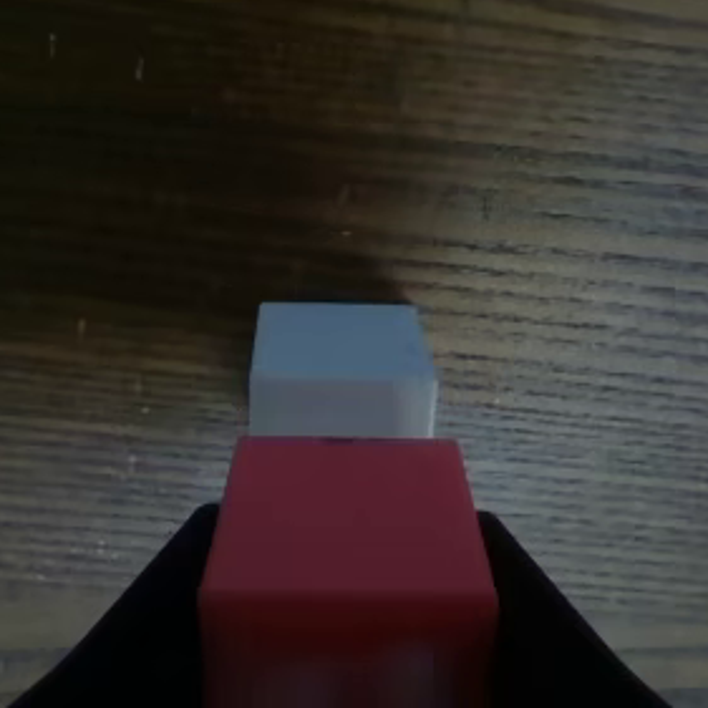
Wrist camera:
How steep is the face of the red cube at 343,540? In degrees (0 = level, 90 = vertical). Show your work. Normal (right, down, forward): x=0.03, y=-0.88, z=-0.47
Up: x=0.06, y=0.42, z=-0.90
Result: 87°
